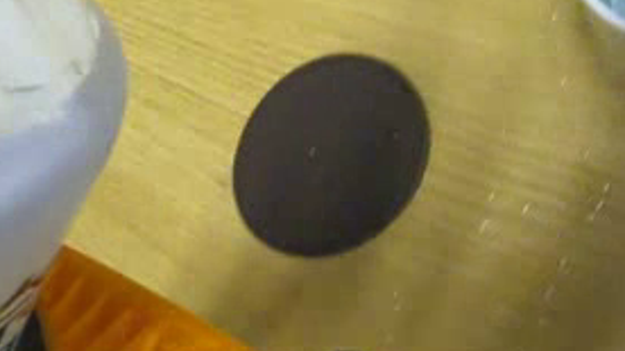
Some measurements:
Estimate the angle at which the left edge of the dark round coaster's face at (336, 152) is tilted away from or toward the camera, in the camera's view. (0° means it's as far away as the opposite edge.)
27 degrees away.

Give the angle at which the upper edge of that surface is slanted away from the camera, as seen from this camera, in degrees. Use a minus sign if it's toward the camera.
9

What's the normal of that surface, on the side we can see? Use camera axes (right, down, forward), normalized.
(-0.47, -0.11, -0.88)

